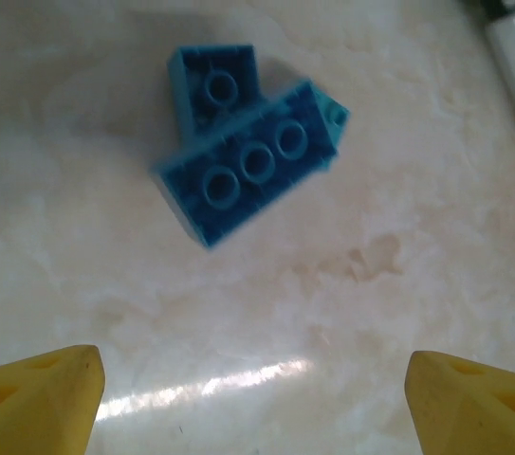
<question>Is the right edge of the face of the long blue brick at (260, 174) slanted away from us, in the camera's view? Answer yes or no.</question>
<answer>yes</answer>
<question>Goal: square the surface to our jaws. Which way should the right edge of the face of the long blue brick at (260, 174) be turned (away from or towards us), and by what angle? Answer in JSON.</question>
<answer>{"turn": "towards", "degrees": 28}</answer>
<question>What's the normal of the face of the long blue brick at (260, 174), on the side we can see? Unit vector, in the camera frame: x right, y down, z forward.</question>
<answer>[0.48, 0.20, -0.85]</answer>
